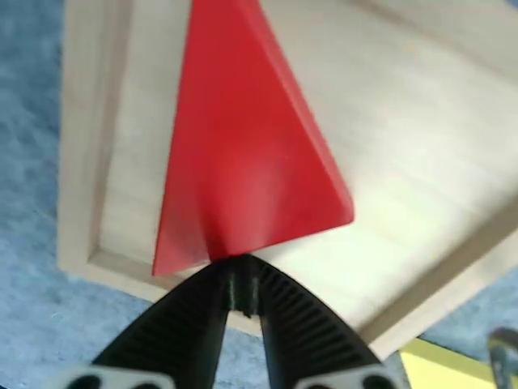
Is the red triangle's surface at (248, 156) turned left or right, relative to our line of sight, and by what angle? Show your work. Normal (right, down, forward): (-0.17, 0.62, -0.76)
Result: 13 degrees left
